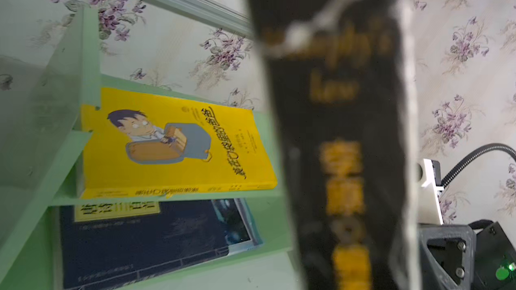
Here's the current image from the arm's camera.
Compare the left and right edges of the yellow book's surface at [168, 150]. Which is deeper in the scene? Right
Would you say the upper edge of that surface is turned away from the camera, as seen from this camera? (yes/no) Yes
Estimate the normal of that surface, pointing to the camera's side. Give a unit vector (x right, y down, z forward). [0.48, -0.68, -0.55]
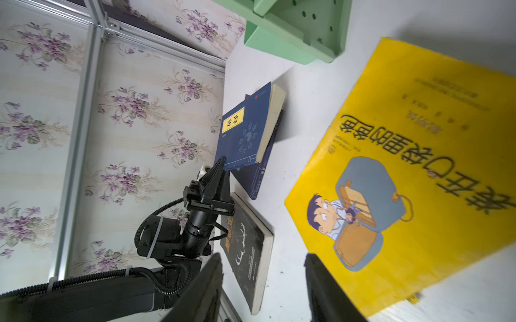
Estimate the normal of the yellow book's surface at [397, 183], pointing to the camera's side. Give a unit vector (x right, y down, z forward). [-0.88, -0.04, -0.48]
